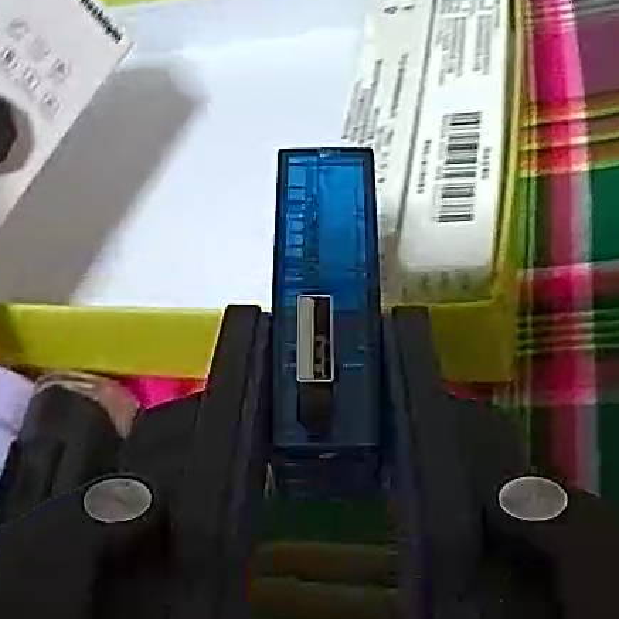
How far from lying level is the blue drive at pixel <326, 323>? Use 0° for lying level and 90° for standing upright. 0°
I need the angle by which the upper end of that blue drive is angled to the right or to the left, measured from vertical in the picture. 3° right
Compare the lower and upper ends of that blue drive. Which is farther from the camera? upper
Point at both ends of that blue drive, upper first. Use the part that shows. <335, 149> and <317, 496>
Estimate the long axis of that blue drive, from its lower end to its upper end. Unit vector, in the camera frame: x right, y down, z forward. x=0.06, y=-0.81, z=0.59
